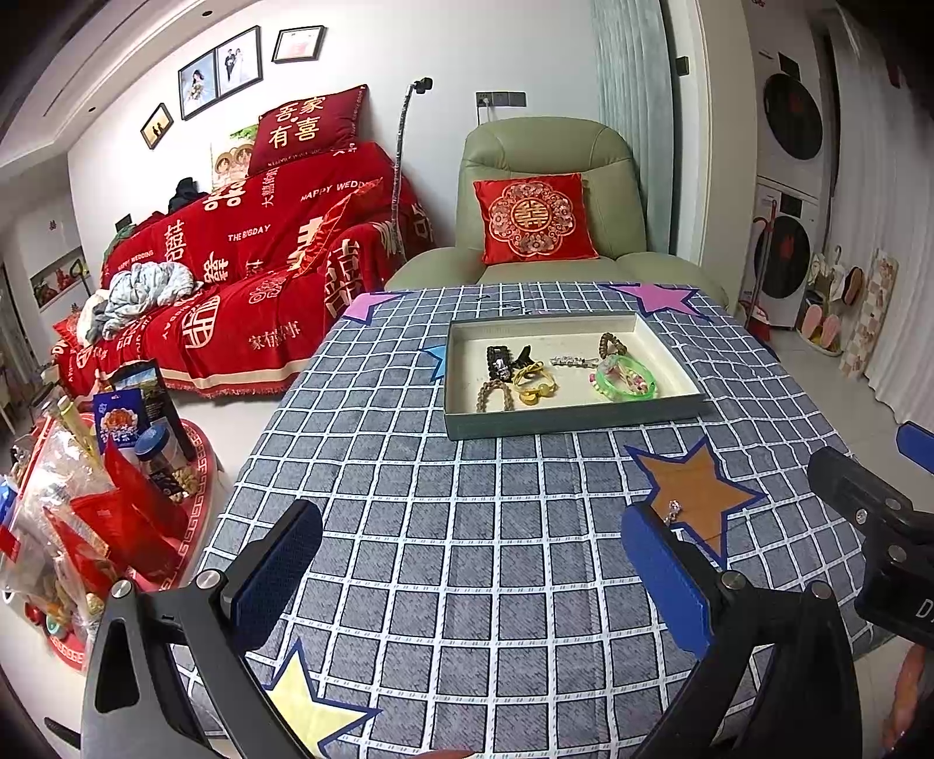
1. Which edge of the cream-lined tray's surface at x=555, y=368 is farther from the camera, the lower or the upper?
The upper edge.
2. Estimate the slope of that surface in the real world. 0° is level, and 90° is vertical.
0 degrees.
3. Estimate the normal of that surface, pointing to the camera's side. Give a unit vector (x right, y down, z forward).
x=-0.08, y=-0.82, z=-0.57
